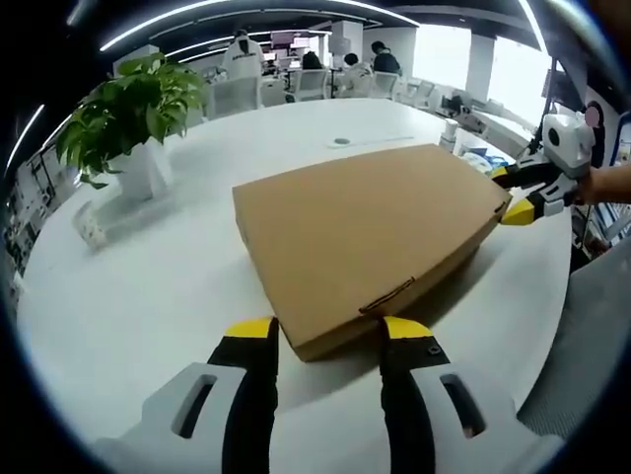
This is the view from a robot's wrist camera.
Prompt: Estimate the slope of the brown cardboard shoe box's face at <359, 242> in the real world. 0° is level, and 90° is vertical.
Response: 0°

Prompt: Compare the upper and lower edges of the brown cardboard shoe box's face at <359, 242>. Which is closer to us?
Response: the lower edge

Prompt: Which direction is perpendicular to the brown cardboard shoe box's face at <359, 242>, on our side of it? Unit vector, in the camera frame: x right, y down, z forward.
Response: x=-0.03, y=-0.67, z=-0.74

